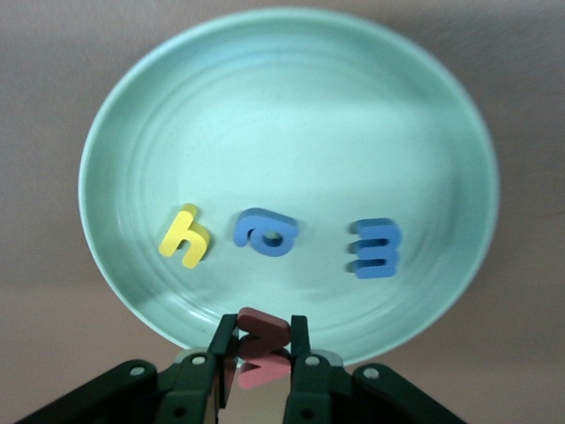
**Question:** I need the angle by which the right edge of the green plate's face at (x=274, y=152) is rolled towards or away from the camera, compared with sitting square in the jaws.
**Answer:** 1° towards the camera.

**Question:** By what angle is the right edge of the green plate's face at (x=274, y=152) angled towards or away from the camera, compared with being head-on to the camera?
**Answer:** 2° towards the camera.

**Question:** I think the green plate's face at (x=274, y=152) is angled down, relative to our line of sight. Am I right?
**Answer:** Yes.

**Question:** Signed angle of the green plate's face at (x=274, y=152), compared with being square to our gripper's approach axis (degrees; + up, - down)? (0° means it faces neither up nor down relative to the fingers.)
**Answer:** -24

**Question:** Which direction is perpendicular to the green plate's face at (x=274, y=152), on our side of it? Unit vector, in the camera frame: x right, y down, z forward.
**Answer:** x=-0.02, y=0.48, z=-0.88

